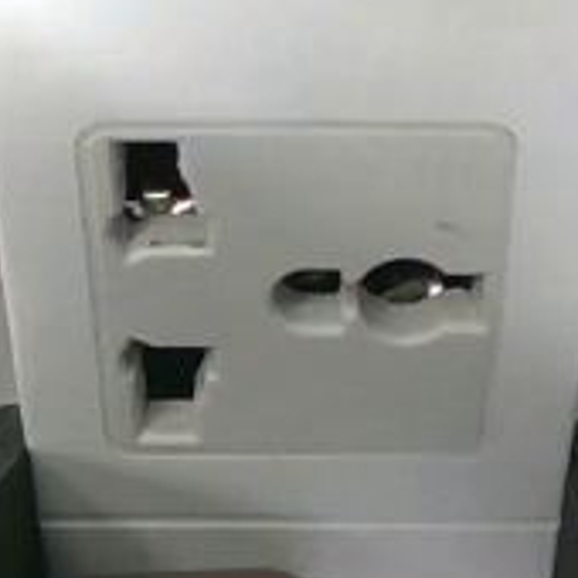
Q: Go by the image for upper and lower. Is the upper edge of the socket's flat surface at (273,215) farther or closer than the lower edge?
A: closer
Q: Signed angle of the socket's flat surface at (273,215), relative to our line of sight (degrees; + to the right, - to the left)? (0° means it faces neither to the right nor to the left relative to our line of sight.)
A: 0
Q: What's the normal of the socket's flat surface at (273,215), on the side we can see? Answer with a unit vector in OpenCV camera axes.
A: x=0.01, y=0.57, z=-0.82
